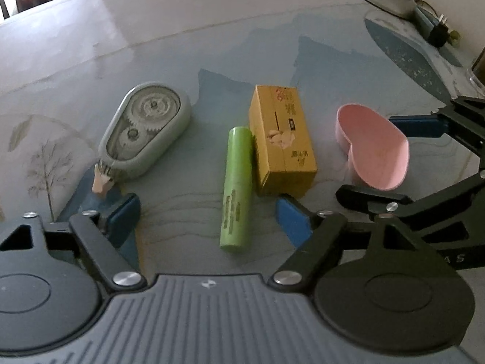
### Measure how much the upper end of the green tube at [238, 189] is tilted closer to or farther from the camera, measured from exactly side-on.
24° farther from the camera.

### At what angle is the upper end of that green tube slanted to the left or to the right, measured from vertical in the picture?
5° to the right.

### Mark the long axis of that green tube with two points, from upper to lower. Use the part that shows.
[242, 126] and [232, 251]

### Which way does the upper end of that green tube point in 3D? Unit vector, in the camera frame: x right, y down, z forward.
(0.06, -0.91, 0.41)

